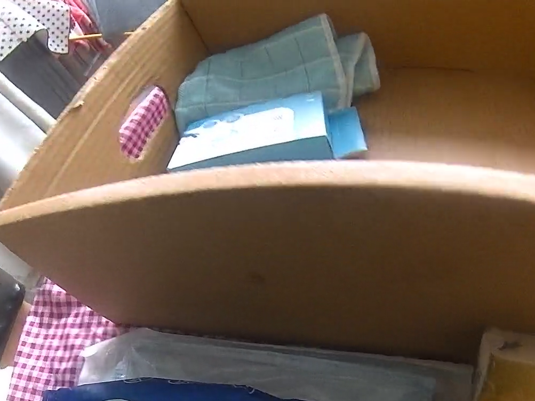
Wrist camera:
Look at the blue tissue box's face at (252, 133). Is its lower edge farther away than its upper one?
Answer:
no
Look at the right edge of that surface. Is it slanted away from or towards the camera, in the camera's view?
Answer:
towards the camera
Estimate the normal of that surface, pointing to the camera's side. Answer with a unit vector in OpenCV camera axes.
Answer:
x=-0.30, y=-0.71, z=-0.63
